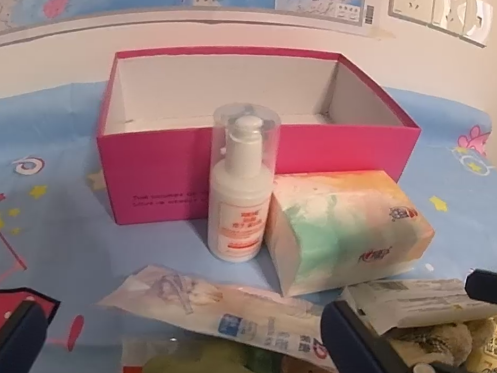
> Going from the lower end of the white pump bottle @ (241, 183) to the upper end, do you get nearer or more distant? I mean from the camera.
Nearer.
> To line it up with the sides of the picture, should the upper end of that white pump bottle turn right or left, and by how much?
Turn it left by 6°.
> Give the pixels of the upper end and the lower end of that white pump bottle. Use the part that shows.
(248, 104) and (231, 262)
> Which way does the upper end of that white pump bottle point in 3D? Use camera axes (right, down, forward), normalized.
(0.12, -0.89, -0.44)
